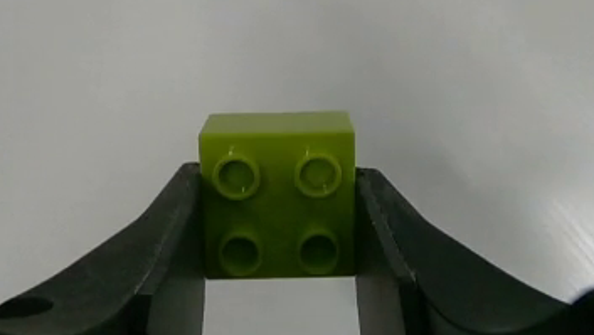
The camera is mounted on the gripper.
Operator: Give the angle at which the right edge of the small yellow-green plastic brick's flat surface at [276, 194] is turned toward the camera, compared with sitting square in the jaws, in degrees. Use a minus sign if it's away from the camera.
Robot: 0
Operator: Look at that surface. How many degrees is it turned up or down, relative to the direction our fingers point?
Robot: 42° up
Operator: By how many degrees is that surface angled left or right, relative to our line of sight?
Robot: 1° left
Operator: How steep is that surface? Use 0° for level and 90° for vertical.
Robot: 23°
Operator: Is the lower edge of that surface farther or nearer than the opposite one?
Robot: Farther
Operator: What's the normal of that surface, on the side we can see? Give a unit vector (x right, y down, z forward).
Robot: [0.01, 0.24, -0.97]
